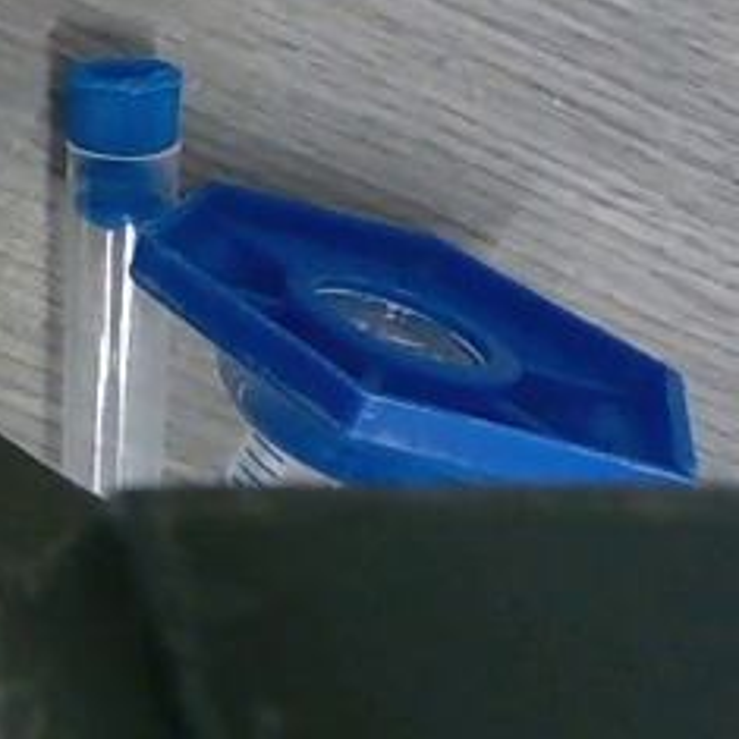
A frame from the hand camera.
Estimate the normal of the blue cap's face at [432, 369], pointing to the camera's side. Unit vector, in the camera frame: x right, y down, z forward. x=0.40, y=-0.84, z=-0.36
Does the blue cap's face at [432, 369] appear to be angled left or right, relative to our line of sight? right
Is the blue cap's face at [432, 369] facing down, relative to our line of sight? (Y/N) N
